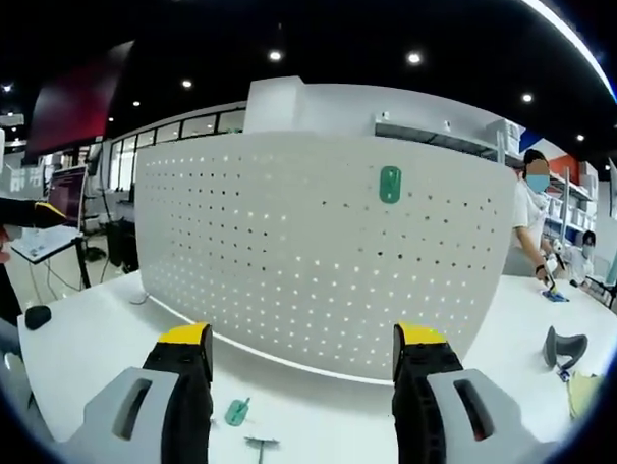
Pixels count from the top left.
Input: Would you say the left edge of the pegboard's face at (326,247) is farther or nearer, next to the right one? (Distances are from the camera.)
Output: Farther.
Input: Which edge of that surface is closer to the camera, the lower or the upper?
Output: Upper.
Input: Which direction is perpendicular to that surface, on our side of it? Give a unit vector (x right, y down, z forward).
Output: x=-0.28, y=0.17, z=-0.95
